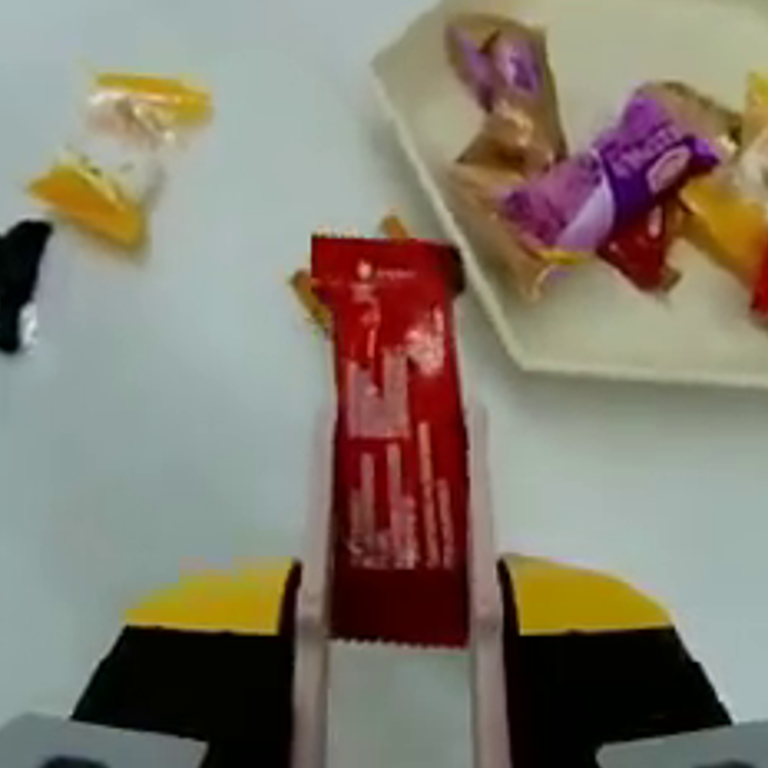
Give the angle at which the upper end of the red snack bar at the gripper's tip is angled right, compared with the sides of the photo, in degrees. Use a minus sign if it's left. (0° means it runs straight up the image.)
-2

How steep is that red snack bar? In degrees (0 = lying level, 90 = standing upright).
2 degrees.

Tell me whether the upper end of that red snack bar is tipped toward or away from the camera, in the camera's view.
Away from the camera.

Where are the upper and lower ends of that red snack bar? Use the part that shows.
column 388, row 232 and column 406, row 649

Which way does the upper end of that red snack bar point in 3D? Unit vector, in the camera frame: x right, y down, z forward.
[-0.03, -0.94, 0.34]

